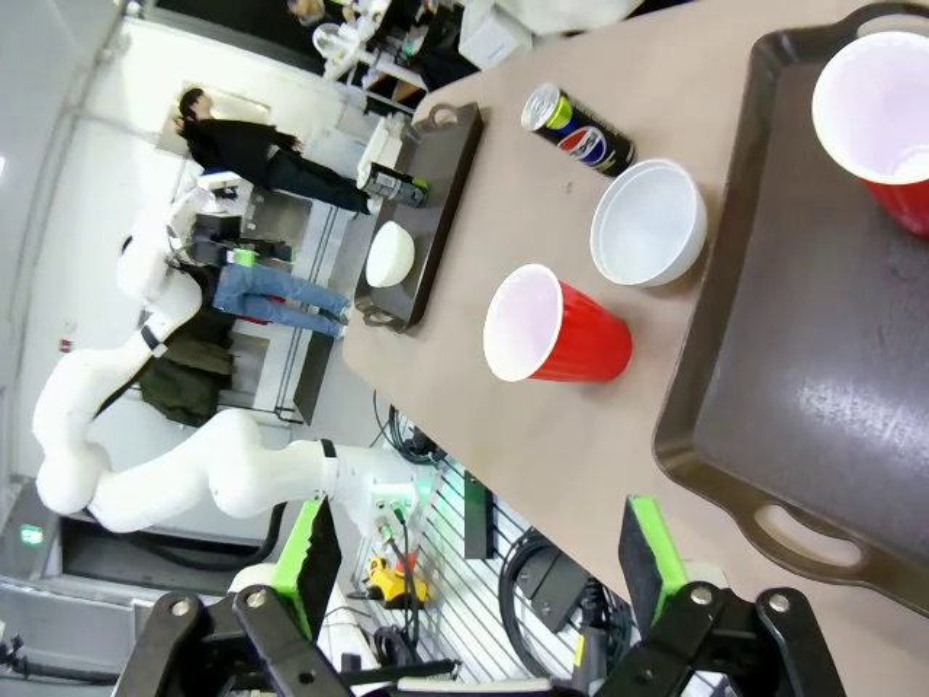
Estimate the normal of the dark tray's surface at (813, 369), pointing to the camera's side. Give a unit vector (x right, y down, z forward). [-0.83, -0.20, -0.52]
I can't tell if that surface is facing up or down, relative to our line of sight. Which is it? Up.
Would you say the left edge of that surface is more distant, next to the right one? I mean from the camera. Yes.
